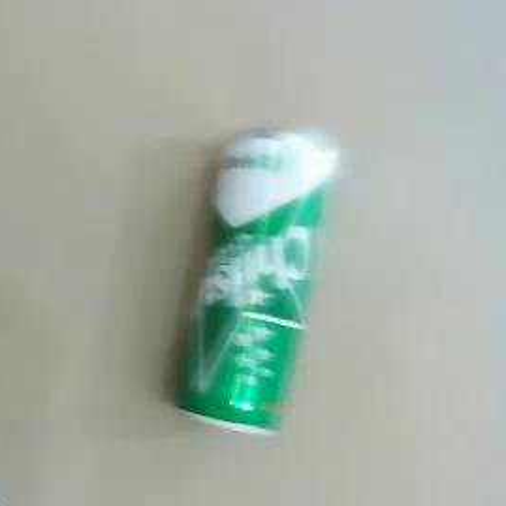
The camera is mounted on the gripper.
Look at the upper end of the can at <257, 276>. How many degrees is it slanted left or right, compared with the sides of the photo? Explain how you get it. Ends: upper <278, 124>; lower <226, 426>
Result: right by 10°
